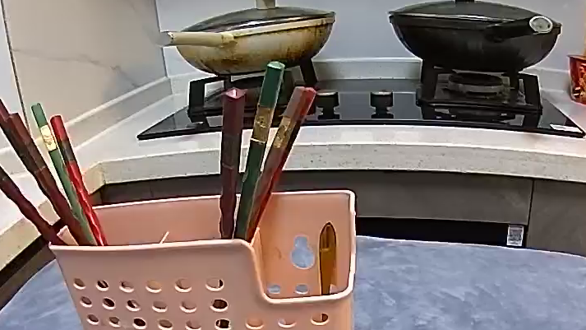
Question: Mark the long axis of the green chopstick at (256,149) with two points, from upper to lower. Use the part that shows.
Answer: (276,61) and (239,237)

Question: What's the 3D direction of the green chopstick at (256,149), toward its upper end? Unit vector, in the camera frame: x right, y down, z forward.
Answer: [0.21, -0.80, -0.56]

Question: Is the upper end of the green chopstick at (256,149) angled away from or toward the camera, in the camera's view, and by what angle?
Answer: 34° toward the camera.

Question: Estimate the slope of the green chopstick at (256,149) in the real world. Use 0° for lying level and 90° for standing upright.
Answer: 67°.

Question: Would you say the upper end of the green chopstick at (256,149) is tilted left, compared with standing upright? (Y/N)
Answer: N

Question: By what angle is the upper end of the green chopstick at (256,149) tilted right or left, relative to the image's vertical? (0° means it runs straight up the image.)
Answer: 12° right.

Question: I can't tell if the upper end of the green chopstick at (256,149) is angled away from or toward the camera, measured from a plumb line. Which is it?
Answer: Toward the camera.

